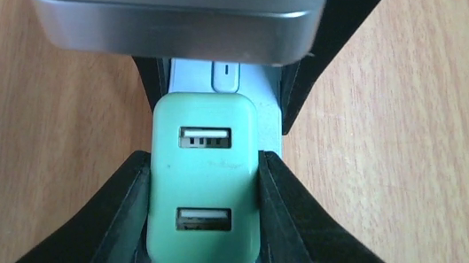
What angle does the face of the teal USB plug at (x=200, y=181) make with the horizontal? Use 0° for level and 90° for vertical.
3°.
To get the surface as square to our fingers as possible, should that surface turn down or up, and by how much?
Turn it 41° down.
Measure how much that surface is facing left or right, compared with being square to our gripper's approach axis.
0°.
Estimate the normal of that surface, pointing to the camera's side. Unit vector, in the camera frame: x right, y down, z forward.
[0.08, -0.03, -1.00]
